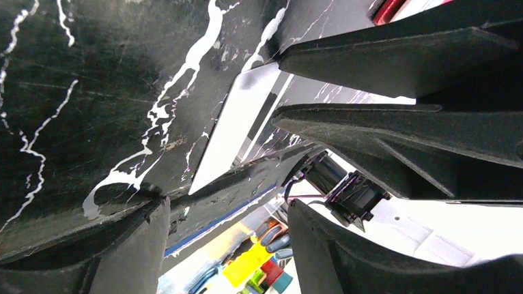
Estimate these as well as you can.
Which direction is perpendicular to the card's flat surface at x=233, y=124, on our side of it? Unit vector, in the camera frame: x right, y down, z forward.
[0.71, 0.67, -0.23]
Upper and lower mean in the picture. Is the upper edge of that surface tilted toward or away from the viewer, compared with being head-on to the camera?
toward the viewer
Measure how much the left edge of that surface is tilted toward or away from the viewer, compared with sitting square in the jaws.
toward the viewer by 43°
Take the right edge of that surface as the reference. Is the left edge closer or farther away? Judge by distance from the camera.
closer
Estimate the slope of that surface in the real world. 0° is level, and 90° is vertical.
1°
